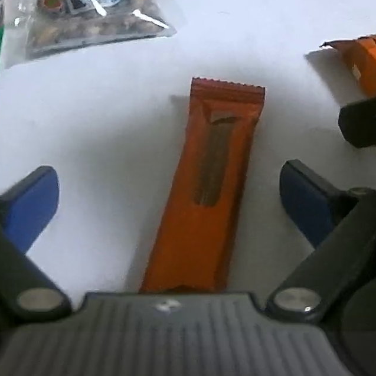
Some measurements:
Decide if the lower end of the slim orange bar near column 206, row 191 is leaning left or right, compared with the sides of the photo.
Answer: left
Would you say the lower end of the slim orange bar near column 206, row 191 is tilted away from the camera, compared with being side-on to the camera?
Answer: no
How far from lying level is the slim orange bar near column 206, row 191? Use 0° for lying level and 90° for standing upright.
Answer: 1 degree
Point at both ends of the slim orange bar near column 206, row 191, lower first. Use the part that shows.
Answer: column 180, row 301 and column 229, row 80
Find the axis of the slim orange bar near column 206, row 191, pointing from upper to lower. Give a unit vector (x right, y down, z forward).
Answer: x=-0.20, y=0.80, z=-0.56
